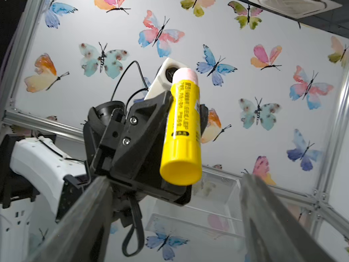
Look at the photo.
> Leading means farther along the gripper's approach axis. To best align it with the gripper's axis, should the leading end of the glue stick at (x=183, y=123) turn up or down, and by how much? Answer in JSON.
{"turn": "down", "degrees": 9}
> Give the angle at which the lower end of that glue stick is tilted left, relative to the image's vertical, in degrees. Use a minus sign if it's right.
1
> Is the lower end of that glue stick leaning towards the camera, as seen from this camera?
yes
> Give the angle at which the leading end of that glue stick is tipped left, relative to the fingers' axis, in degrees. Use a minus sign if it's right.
-3
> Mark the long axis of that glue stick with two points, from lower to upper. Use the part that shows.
(x=182, y=185) and (x=184, y=67)
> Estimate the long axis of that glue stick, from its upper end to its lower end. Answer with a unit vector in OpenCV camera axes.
x=-0.06, y=0.78, z=-0.63
